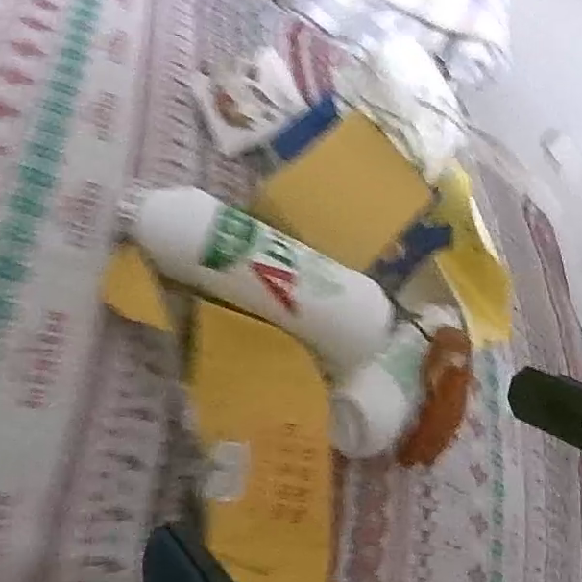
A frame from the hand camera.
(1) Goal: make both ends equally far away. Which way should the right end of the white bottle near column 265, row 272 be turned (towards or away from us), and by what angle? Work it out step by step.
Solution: Ends: right column 386, row 344; left column 137, row 209
Axis, left to right (right, down, forward): (0.88, 0.44, 0.15)
Result: turn it towards us by 6°
